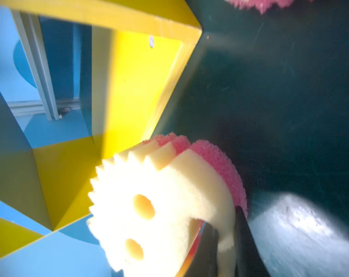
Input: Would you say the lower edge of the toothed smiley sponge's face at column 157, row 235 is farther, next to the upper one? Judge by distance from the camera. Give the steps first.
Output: Normal (right, down, forward): x=-0.60, y=0.26, z=-0.76
Result: Yes
